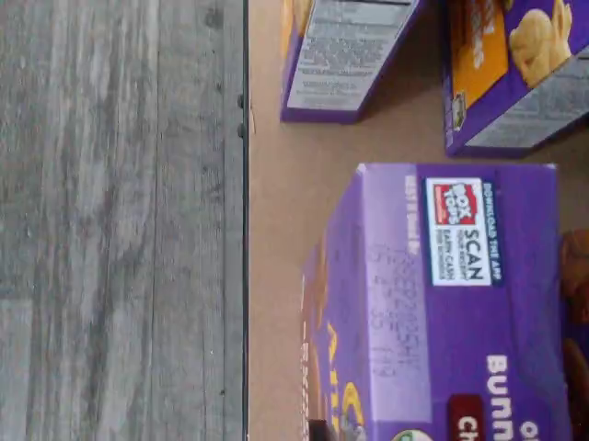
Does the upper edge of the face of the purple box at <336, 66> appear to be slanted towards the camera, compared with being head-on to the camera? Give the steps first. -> Normal (right, down, forward): [0.01, 0.98, -0.20]
Result: yes
